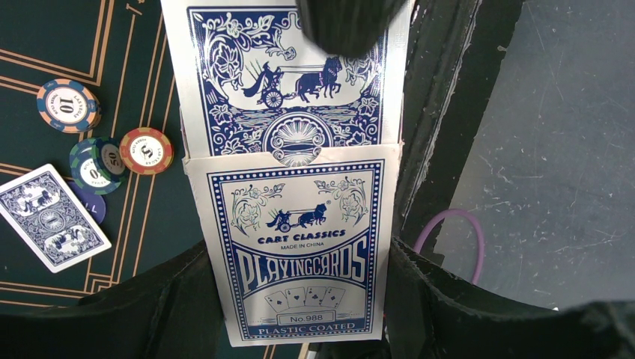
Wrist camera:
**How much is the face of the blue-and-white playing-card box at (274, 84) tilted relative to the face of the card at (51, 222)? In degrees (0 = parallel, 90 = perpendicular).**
6°

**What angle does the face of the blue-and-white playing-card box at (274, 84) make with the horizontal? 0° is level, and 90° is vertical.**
10°

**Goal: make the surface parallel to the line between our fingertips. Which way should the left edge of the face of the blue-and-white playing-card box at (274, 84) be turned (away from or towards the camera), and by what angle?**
Turn it 6° away from the camera

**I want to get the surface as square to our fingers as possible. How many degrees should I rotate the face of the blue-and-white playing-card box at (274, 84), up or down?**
Turn it 26° down

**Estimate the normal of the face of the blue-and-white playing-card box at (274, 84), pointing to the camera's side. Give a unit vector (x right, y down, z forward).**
[0.11, 0.36, -0.93]

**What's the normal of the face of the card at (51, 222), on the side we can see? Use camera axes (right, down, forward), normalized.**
[0.12, 0.26, -0.96]

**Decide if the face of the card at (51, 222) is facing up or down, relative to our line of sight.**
Down

